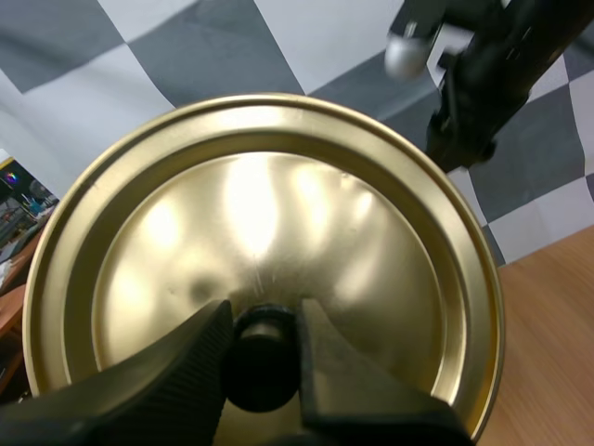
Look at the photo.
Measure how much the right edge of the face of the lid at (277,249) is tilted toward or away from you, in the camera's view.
toward by 3°
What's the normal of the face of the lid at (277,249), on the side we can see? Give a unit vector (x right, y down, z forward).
x=0.01, y=-0.02, z=-1.00
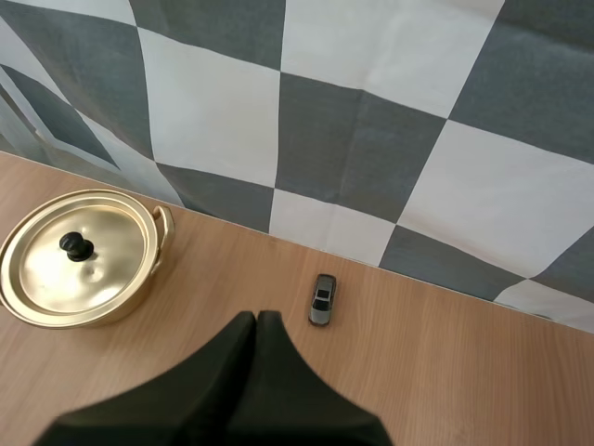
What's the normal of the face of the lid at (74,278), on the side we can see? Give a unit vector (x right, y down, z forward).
x=0.11, y=-0.55, z=-0.83
